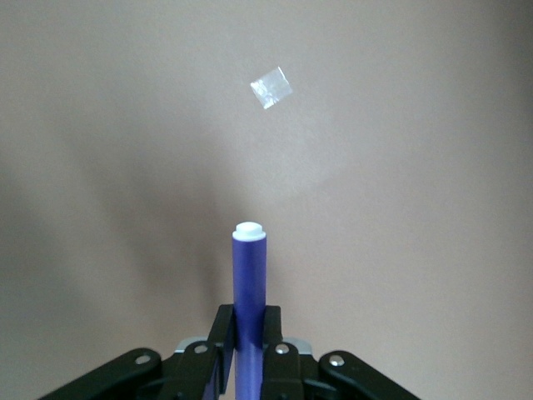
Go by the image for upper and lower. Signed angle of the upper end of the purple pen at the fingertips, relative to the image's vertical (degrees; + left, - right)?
1

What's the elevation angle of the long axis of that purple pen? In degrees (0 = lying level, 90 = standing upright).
5 degrees.

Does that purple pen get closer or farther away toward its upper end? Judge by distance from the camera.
Closer.

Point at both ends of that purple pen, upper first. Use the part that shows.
<248, 222> and <250, 399>

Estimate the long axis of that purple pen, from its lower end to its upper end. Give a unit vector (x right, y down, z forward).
(0.00, -0.98, -0.22)

